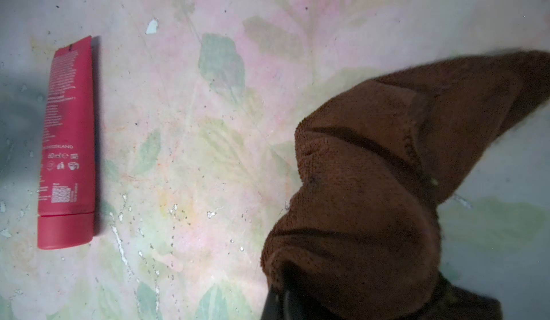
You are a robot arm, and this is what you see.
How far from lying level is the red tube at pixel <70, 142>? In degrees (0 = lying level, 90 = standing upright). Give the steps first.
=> Ends: lower <69, 246>; upper <70, 28>
Axis, upper to lower (right, down, forward): x=0.08, y=0.98, z=-0.17
Up: x=-0.23, y=-0.06, z=-0.97
Result: 5 deg
